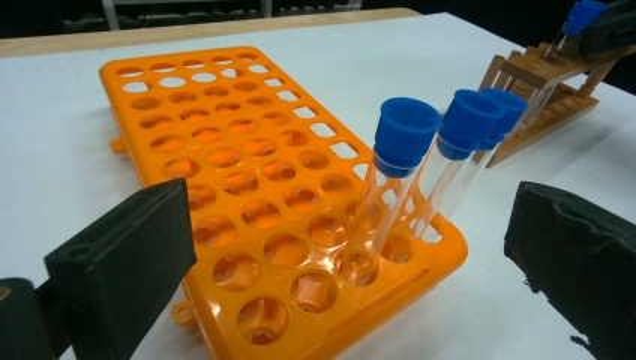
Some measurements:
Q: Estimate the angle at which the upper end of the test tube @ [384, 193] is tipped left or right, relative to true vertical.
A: 2 degrees left
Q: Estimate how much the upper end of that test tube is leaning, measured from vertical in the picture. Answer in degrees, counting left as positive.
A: -19
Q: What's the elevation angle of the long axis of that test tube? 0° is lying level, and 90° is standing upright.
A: 83 degrees
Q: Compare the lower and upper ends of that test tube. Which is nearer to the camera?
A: the upper end
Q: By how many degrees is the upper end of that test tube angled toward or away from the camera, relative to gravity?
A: 6 degrees toward the camera
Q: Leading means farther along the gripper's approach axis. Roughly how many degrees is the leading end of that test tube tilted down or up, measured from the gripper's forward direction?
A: 59 degrees down
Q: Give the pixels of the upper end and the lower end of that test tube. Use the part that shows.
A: [416, 100] and [352, 284]
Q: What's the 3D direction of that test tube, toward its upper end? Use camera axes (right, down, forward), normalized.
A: (0.06, -0.66, -0.75)
